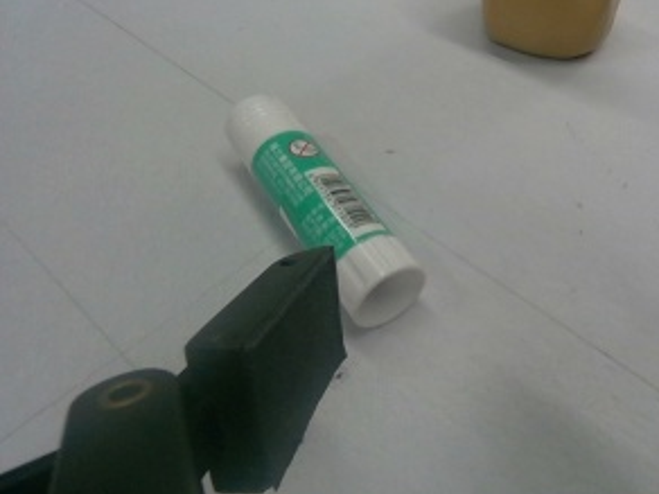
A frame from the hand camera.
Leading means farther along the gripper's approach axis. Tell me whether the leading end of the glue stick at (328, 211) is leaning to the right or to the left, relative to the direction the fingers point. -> left
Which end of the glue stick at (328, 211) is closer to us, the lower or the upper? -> lower
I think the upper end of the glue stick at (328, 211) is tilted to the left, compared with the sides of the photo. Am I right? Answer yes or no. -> yes
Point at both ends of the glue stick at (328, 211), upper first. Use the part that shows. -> (240, 102) and (406, 308)
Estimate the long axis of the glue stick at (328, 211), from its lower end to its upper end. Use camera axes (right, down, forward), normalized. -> (-0.49, -0.66, 0.56)
